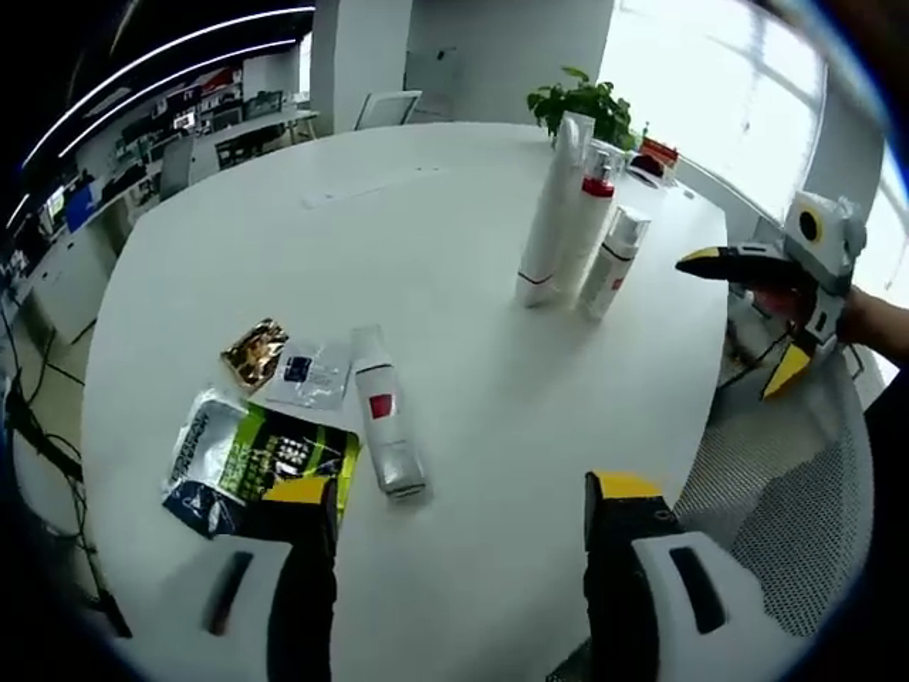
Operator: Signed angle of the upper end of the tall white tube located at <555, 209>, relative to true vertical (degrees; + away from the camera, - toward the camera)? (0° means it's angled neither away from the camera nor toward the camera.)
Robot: 0
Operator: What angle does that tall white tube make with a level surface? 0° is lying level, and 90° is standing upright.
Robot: 89 deg
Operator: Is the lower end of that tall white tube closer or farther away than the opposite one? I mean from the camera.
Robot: Farther away
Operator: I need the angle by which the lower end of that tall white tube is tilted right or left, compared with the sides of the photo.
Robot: Left by 16 deg
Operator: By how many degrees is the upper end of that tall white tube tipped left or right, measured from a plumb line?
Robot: 0 deg
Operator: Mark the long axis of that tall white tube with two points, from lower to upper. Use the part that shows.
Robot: <525, 305> and <580, 114>
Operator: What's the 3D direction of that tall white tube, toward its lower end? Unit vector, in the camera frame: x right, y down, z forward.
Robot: [-0.08, 0.64, 0.76]
